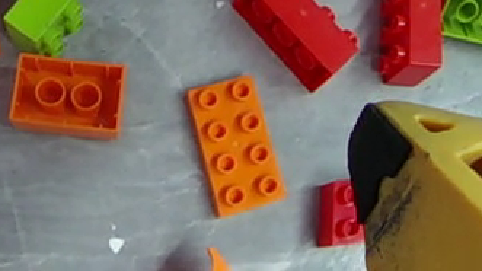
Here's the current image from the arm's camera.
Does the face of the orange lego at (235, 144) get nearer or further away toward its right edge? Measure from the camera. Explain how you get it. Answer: Normal (right, down, forward): [0.17, -0.18, -0.97]
Result: further away
